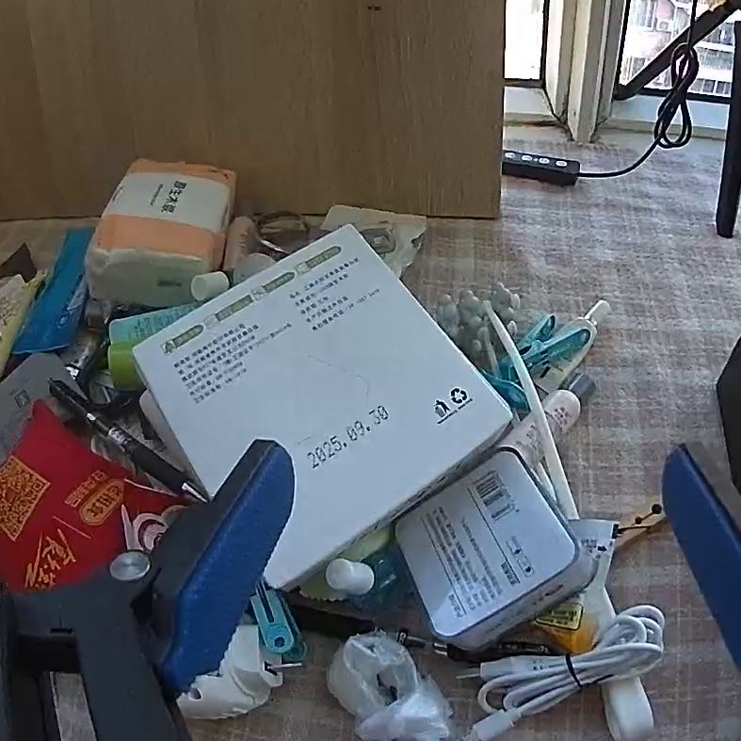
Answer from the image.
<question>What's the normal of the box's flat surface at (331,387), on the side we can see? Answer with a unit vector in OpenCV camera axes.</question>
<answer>[0.02, -0.38, -0.92]</answer>
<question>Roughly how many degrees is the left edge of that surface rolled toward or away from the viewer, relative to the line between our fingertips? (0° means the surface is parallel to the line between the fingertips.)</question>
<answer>10° toward</answer>
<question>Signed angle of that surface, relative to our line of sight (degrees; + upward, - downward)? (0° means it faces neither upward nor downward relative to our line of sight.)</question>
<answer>21</answer>
